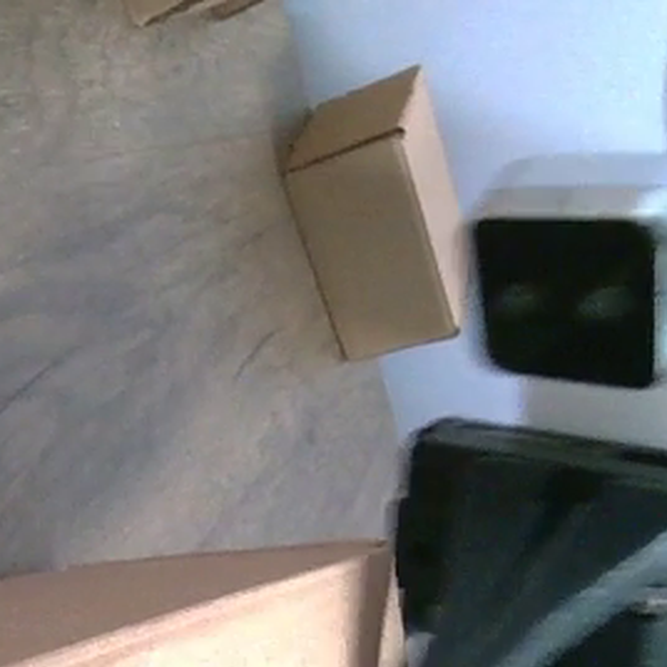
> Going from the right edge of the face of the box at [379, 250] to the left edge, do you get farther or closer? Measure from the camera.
farther
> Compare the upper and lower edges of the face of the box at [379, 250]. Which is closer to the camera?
upper
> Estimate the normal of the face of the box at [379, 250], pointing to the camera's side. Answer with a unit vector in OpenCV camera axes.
x=-0.17, y=0.46, z=-0.87
